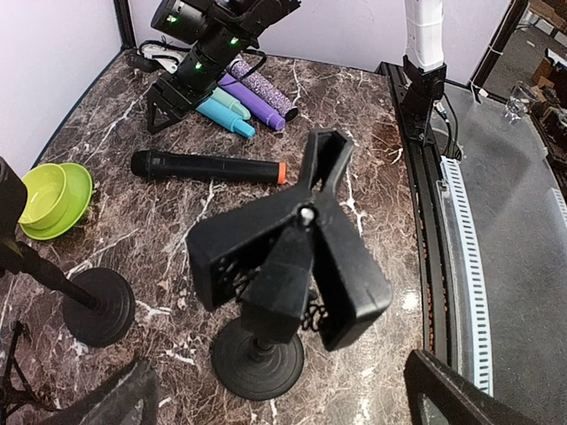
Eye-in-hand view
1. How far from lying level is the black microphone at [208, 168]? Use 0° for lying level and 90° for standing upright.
4°
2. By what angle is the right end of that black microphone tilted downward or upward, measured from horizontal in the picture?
5° down
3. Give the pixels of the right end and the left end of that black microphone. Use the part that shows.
[286, 175] and [131, 163]
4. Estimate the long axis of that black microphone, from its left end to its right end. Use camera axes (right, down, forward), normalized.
x=0.99, y=0.08, z=0.14
